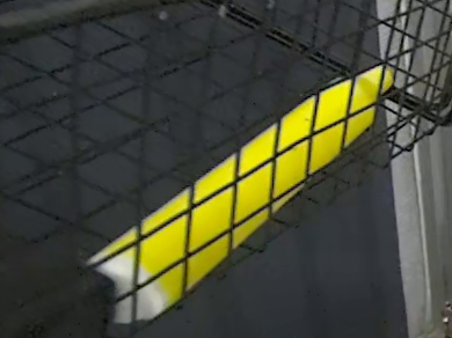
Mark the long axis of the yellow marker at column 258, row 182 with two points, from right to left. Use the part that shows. column 395, row 75 and column 97, row 309
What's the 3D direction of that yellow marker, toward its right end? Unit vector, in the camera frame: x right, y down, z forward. x=0.51, y=-0.47, z=0.72
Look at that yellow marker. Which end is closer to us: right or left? Left.
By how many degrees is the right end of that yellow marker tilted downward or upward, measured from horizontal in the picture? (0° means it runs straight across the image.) 38° up.
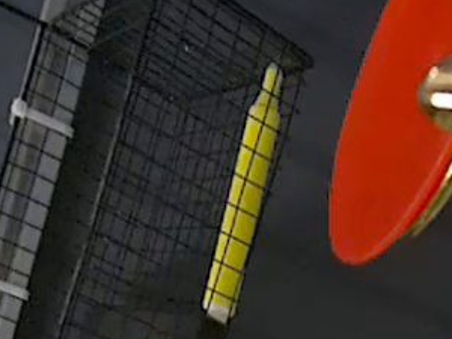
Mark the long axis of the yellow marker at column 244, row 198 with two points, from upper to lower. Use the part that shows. column 278, row 66 and column 213, row 320
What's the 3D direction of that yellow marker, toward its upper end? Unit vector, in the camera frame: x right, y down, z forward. x=0.27, y=-0.91, z=0.30
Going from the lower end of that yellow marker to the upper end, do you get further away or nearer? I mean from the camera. Further away.
